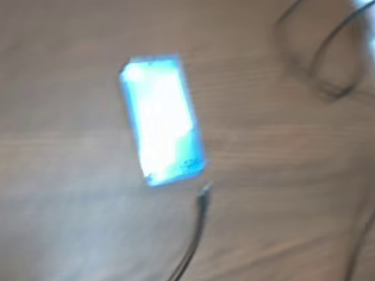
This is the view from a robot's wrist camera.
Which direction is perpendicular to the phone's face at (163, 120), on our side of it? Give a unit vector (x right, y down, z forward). (0.34, -0.26, -0.90)
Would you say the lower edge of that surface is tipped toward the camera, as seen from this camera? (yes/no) Yes.
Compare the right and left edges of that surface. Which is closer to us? The left edge.
